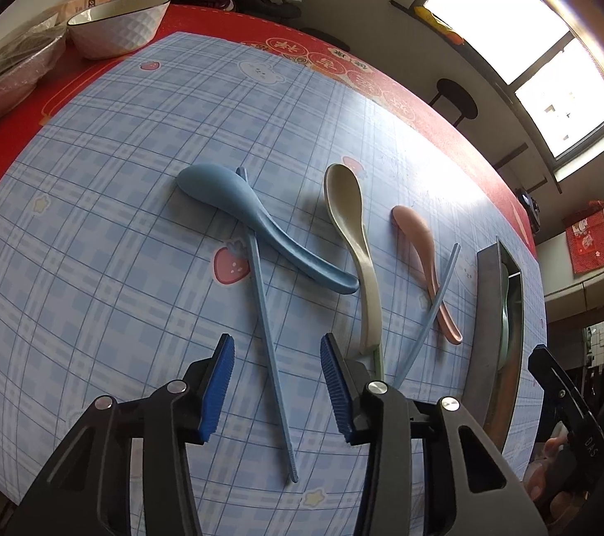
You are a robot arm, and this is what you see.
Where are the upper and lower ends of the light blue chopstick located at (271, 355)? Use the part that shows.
(248, 225) and (296, 482)

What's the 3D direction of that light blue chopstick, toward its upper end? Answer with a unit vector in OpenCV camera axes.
(-0.20, -0.95, 0.23)

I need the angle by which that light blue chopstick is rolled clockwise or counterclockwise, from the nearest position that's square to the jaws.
12 degrees counterclockwise

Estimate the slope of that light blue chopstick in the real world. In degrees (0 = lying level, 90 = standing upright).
1 degree

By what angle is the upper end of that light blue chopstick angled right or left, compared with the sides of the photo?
10 degrees left

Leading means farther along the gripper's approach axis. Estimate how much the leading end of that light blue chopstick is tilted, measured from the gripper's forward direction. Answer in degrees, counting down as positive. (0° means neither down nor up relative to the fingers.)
-61

